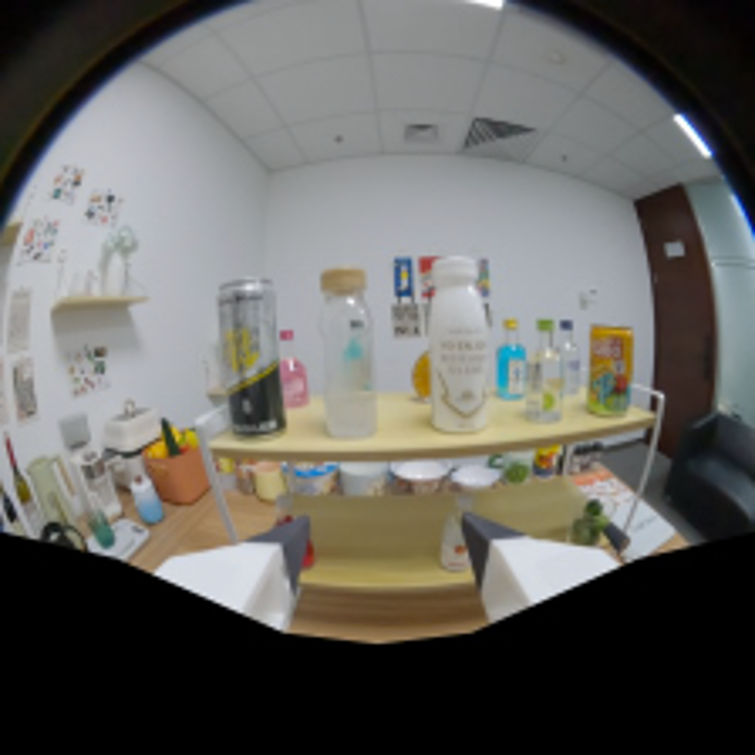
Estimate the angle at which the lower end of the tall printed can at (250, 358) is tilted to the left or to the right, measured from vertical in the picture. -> 6 degrees right
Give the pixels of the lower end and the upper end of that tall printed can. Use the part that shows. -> (261, 438) and (245, 278)
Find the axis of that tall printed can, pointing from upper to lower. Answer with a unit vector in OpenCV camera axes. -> [0.05, 0.98, 0.18]
